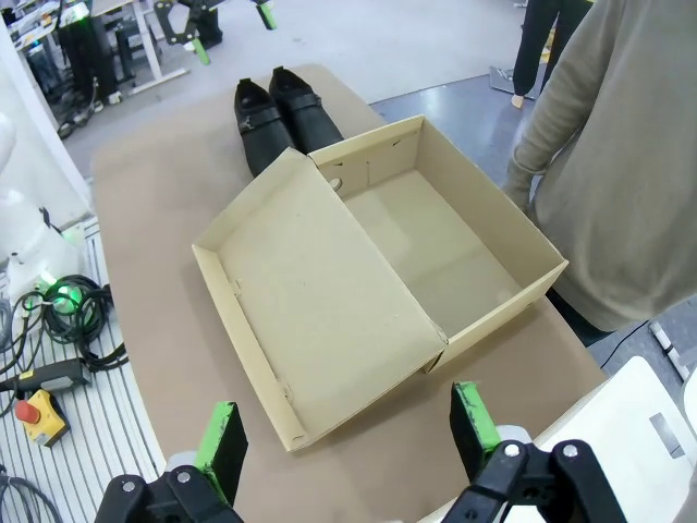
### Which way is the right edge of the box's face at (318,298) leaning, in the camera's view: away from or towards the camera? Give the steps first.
Normal (right, down, forward): (-0.49, -0.20, -0.85)
Result: towards

